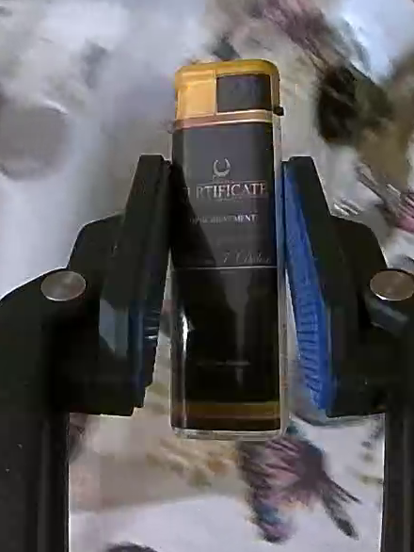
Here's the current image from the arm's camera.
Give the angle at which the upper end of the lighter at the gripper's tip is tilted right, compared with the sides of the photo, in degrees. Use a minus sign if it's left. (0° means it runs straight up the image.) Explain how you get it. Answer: Ends: upper x=221, y=60; lower x=233, y=438
Result: -2
